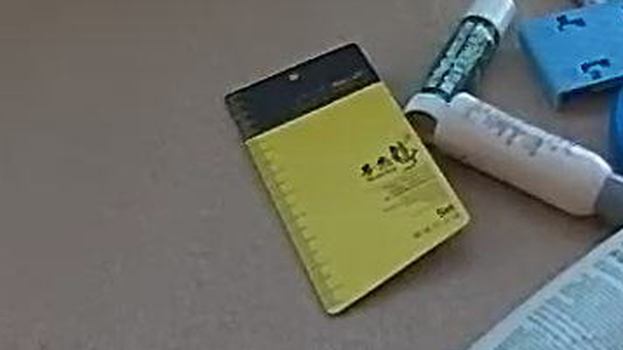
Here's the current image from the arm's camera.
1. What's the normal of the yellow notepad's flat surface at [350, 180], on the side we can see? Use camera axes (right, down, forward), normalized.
x=-0.25, y=-0.61, z=-0.76
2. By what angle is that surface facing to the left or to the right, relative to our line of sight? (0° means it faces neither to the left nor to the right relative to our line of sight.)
16 degrees left.
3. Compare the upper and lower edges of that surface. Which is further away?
Upper.
